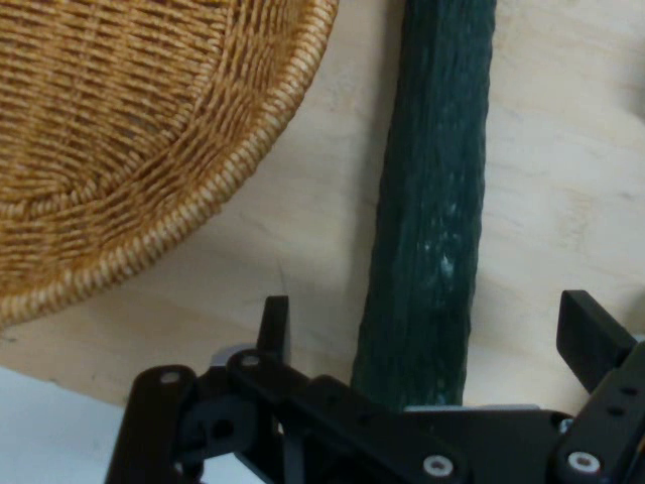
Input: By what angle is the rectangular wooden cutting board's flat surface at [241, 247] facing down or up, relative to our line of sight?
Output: Up by 6 degrees.
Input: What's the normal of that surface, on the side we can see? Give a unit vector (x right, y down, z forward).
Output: [0.02, -0.11, -0.99]
